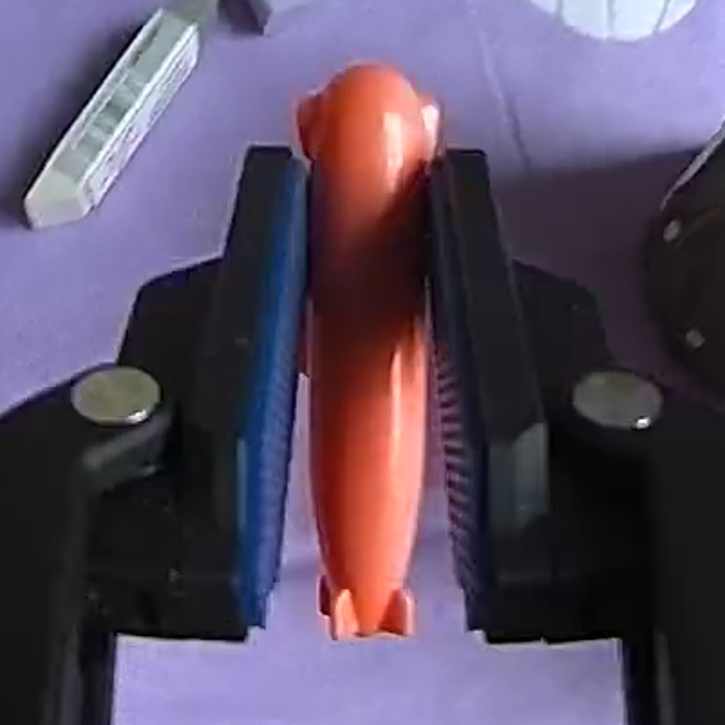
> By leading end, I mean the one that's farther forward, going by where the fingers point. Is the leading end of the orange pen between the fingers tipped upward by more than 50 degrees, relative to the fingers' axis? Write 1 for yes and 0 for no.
1
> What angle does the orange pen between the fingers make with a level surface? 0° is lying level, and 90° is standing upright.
20 degrees
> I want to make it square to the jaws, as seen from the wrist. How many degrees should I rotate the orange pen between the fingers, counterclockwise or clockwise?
0 degrees
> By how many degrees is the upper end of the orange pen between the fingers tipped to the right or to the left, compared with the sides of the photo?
0 degrees
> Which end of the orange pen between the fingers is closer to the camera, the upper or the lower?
upper
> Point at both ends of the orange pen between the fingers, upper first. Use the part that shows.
368,64 and 366,639
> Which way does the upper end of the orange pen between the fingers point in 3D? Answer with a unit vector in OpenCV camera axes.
[0.01, -0.99, -0.14]
